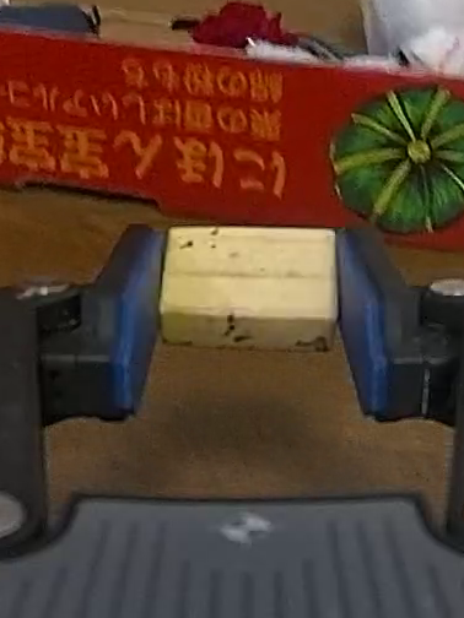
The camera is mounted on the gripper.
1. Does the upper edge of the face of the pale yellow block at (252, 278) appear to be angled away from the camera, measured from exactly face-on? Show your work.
Normal (right, down, forward): x=0.03, y=-0.70, z=-0.71
Result: Yes.
